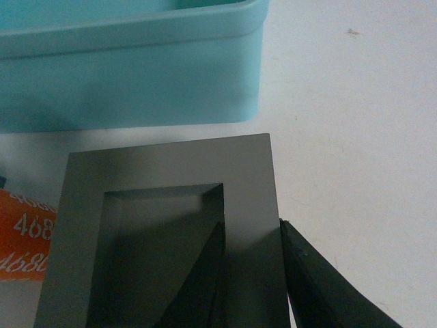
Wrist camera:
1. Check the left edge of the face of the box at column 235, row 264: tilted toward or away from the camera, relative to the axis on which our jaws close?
away
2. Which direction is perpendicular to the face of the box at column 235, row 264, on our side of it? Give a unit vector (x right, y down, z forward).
(-0.17, -0.37, -0.91)
